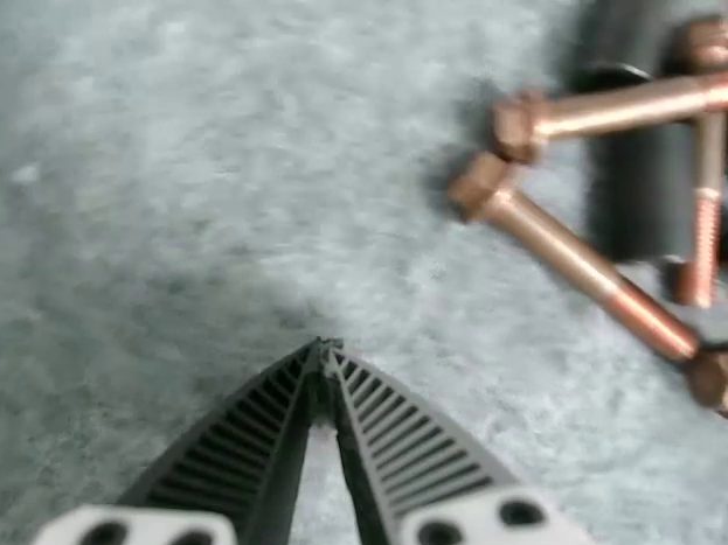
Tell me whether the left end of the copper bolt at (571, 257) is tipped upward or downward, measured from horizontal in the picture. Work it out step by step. Ends: left (465, 170); right (693, 356)
Result: upward
